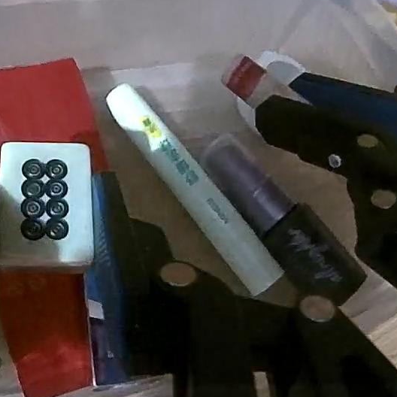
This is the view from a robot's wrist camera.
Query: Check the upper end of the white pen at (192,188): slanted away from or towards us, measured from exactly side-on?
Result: Away
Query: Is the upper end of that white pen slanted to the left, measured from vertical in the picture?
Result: Yes
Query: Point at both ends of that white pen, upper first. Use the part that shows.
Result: (114,88) and (268,287)
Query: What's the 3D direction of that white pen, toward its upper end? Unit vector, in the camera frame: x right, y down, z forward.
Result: (-0.61, -0.78, 0.13)
